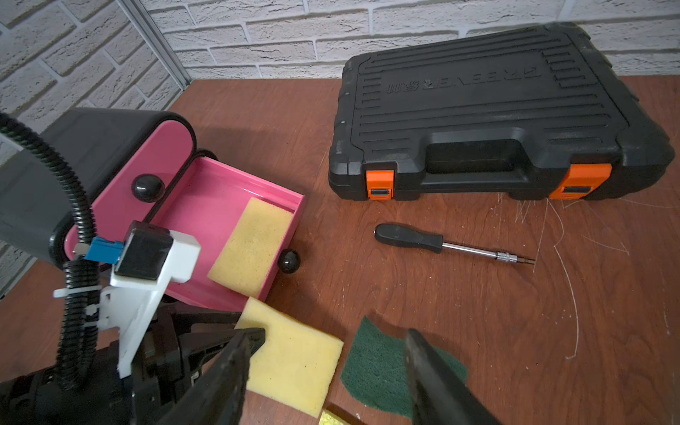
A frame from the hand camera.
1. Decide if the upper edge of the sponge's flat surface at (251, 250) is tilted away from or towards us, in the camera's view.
Away
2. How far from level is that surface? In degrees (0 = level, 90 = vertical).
17 deg
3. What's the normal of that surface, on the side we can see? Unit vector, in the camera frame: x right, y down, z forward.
[0.09, -0.38, -0.92]
